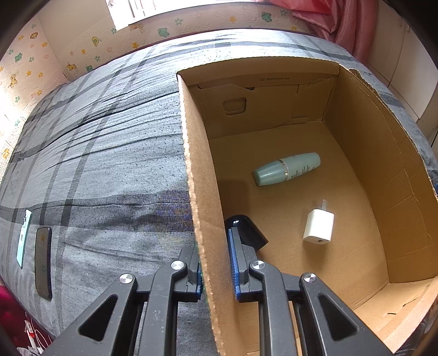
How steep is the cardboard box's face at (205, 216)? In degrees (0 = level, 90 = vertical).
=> 76°
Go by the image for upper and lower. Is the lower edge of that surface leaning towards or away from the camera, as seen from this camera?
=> towards
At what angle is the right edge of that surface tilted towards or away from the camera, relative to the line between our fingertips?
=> away by 66°
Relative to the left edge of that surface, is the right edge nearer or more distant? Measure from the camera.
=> more distant
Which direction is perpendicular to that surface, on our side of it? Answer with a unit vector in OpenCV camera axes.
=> x=0.92, y=-0.32, z=-0.21
